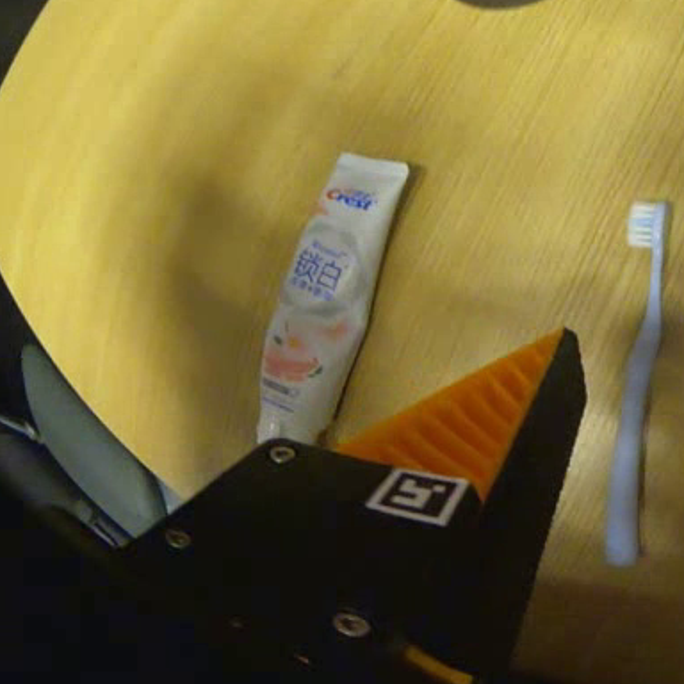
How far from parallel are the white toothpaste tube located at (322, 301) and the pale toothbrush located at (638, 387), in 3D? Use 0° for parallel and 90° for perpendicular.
4 deg.
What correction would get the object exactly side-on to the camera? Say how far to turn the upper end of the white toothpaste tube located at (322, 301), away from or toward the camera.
Turn it 4 deg away from the camera.
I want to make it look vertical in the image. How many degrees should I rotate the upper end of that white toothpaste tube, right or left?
Turn it 16 deg left.
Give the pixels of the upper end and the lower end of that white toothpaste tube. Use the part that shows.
(376, 152) and (289, 451)
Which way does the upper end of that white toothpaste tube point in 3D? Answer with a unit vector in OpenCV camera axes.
[0.28, -0.95, -0.13]
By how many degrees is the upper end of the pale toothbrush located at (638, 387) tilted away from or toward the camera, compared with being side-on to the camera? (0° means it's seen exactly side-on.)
6 deg toward the camera.
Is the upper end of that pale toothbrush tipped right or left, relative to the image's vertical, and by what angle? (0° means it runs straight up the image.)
8 deg right.
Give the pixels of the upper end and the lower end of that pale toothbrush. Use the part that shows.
(663, 202) and (615, 566)
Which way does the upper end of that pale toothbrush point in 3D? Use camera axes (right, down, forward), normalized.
[0.21, -0.97, -0.11]
